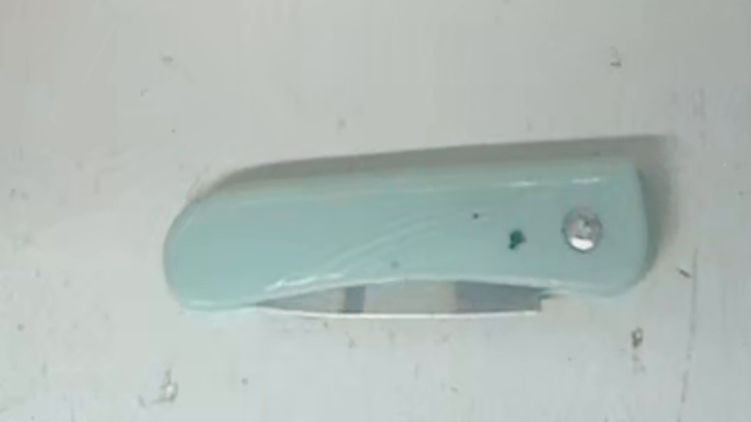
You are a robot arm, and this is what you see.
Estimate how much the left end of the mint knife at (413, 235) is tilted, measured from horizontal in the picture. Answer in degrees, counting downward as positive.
4
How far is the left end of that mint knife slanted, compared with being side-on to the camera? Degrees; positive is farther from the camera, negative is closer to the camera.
20
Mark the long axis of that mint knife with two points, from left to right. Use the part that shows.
(161, 252) and (683, 216)
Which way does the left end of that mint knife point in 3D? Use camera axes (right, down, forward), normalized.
(-0.93, 0.09, 0.36)
